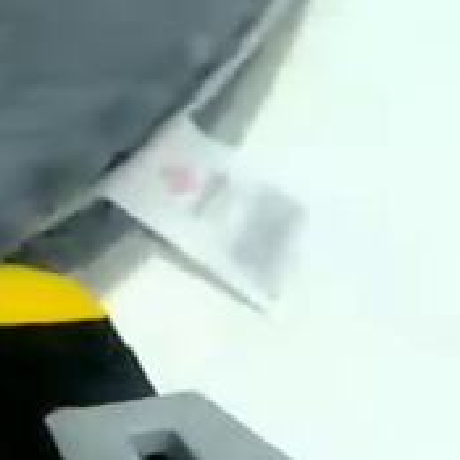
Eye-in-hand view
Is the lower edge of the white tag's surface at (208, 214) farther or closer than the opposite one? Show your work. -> Normal (right, down, forward): [0.17, -0.44, -0.88]
Result: Closer
